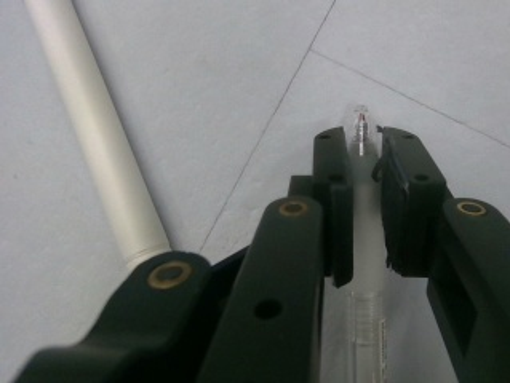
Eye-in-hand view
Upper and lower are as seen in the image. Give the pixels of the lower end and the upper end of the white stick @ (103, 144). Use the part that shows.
(148, 261) and (46, 0)
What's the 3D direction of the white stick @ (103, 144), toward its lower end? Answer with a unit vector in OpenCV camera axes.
(0.38, 0.91, -0.17)
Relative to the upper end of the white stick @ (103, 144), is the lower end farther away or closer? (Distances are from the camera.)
Closer.
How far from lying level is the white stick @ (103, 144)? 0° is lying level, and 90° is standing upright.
0 deg.
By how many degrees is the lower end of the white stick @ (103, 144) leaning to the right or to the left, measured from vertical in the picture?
21 deg right.
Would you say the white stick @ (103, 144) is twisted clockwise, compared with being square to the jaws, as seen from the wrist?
No.
